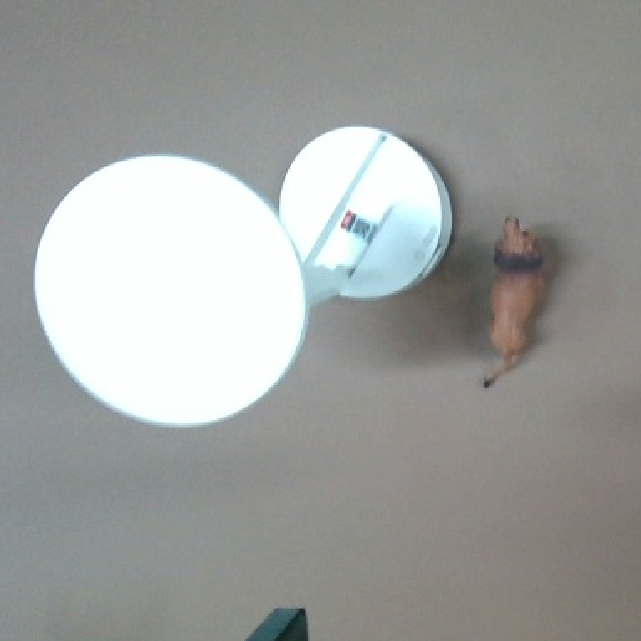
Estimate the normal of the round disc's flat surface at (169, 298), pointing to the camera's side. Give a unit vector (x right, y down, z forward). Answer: x=-0.27, y=0.01, z=-0.96
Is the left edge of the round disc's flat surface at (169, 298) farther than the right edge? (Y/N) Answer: Y
